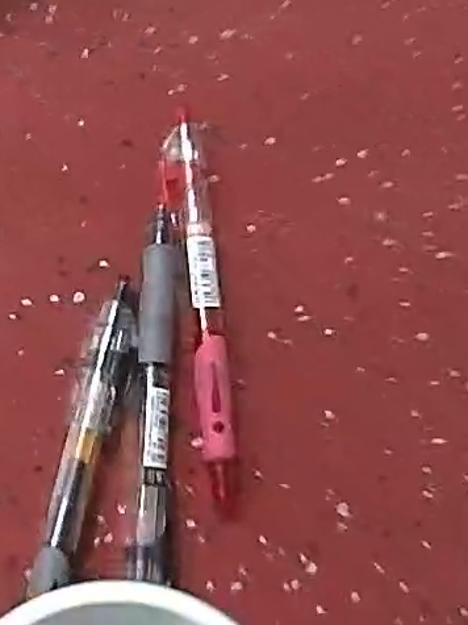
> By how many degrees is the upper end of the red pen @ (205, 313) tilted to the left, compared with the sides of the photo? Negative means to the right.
7
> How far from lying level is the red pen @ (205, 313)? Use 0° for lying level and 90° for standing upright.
3 degrees
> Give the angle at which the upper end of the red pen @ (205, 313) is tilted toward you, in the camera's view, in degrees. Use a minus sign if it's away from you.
-20
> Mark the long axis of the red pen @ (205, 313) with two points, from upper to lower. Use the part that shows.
(180, 115) and (226, 513)
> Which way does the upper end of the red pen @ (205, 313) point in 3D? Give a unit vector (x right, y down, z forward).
[-0.11, -0.94, 0.31]
